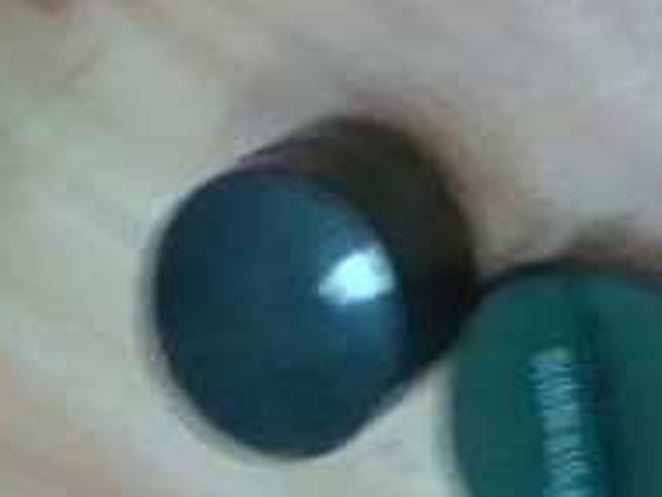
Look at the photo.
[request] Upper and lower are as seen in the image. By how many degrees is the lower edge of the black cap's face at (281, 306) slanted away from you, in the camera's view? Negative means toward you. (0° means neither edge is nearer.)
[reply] 18
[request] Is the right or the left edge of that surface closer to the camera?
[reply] Right
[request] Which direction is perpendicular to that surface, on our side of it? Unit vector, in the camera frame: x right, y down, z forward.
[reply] [-0.45, 0.26, -0.86]
